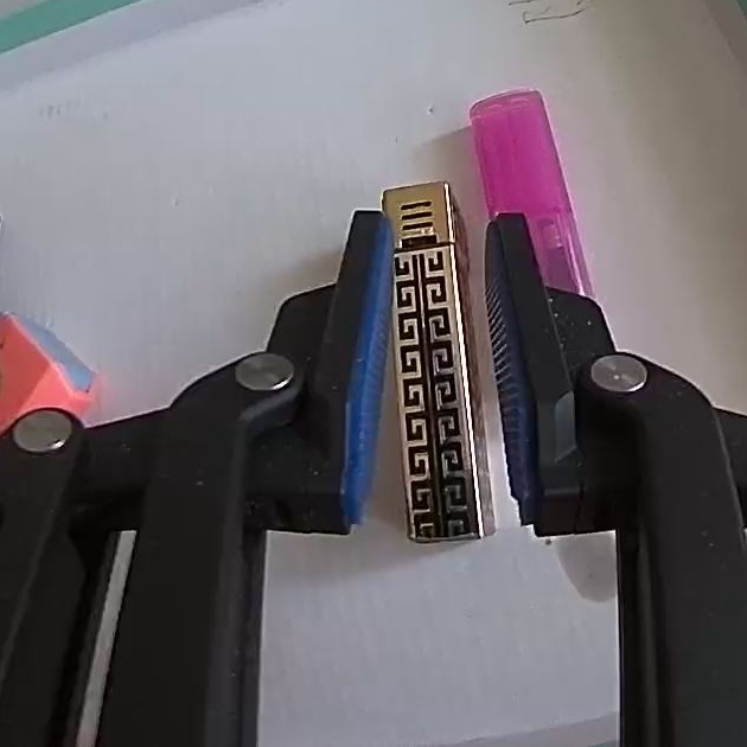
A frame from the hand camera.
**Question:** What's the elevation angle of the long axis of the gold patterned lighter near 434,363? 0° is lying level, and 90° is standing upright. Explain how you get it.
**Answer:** Ends: lower 447,540; upper 422,183
Axis, upper to lower (right, down, forward): (0.04, 0.98, -0.17)
Up: (-0.29, -0.20, -0.94)
Result: 3 degrees.

